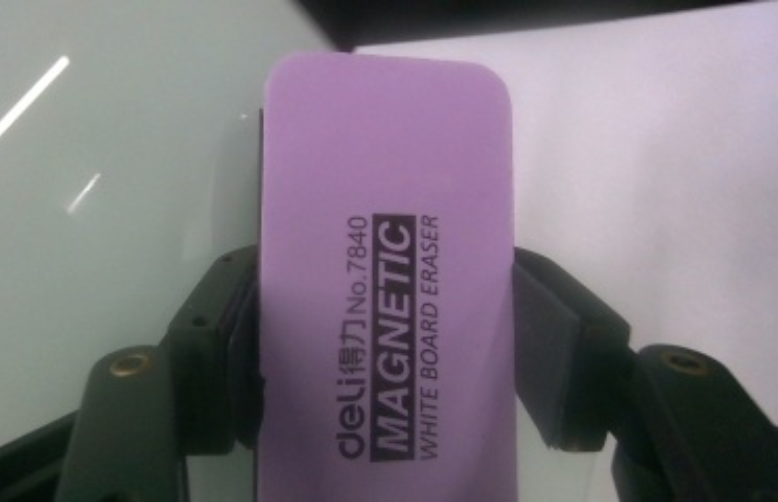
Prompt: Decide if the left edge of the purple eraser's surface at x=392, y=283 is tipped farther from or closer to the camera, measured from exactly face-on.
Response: Closer

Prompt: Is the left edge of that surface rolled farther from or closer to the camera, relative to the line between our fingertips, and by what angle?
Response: Closer by 3°

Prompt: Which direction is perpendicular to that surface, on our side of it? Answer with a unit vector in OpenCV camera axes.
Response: [0.18, -0.08, -0.98]

